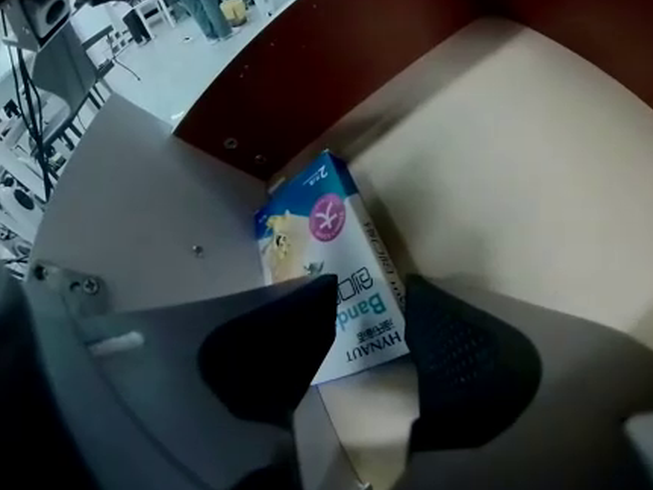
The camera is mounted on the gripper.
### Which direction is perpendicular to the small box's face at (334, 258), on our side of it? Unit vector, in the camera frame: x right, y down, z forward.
[-0.62, -0.10, -0.78]

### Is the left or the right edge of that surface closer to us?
the right edge

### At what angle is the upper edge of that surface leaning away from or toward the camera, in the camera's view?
away from the camera by 3°

